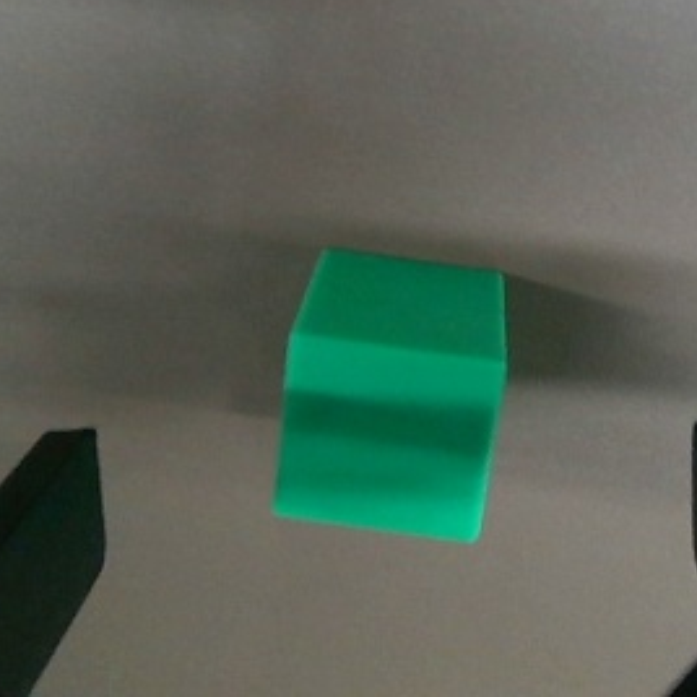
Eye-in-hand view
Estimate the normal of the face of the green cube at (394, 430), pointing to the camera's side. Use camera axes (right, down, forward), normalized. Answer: x=-0.12, y=0.43, z=-0.90
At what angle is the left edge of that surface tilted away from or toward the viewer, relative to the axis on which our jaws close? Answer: Away by 1 degree
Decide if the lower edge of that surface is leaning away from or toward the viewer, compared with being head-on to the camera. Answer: Away
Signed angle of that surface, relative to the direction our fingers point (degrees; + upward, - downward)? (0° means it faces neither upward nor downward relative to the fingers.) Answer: -4
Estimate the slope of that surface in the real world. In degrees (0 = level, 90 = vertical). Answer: 5 degrees
